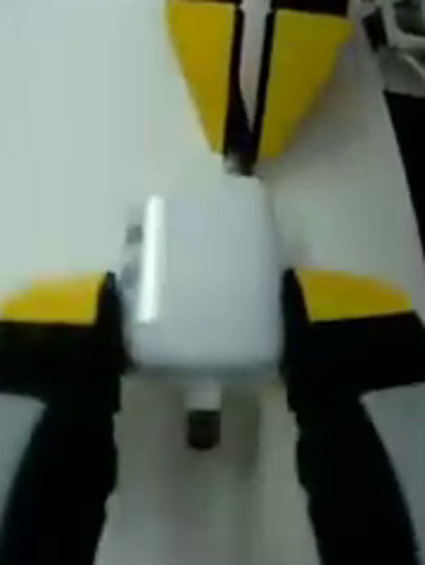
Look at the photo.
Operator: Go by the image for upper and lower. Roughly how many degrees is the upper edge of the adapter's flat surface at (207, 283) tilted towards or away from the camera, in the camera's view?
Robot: 28° away
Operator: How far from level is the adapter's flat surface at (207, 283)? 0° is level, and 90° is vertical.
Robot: 6°
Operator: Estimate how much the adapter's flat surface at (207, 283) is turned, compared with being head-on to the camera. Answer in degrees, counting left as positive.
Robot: -3
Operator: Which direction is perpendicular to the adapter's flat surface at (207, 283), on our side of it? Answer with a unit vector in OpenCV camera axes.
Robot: [0.05, -0.48, -0.88]
